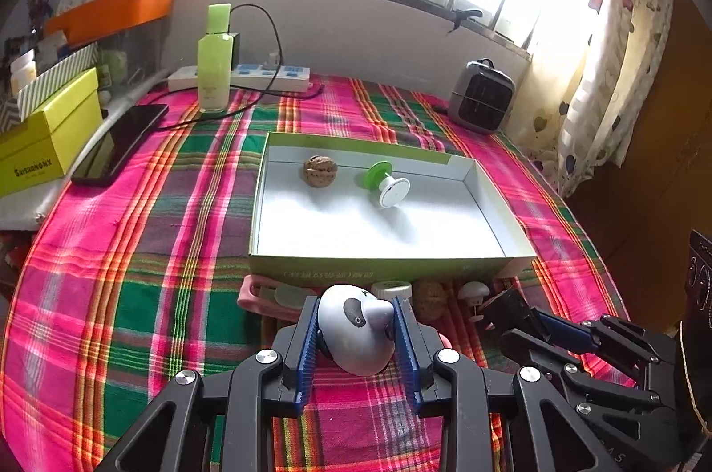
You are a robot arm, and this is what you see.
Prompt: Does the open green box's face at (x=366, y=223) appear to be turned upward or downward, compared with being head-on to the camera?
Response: up

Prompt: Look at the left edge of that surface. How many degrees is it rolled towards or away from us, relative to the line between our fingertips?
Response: towards by 12 deg

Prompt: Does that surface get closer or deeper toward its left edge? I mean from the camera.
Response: closer

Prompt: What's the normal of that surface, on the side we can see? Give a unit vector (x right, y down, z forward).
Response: [0.23, -0.62, -0.75]

